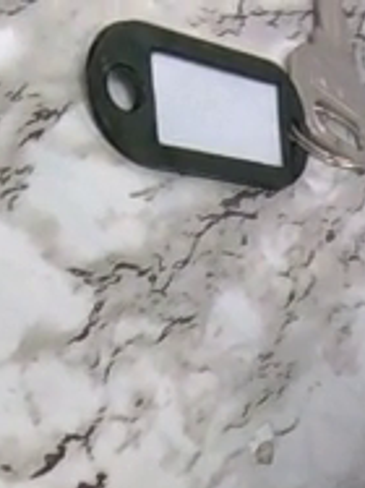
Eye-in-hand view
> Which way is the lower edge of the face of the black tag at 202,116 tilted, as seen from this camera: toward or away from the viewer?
toward
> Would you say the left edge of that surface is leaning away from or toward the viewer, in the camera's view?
toward
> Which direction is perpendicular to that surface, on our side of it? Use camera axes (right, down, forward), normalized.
(0.64, -0.22, -0.74)
